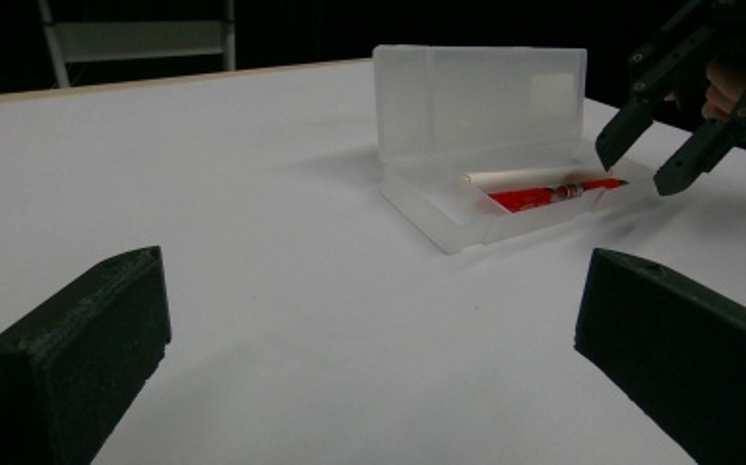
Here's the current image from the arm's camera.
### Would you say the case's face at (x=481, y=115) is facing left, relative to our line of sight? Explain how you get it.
Normal (right, down, forward): (0.57, 0.26, -0.78)
Result: no

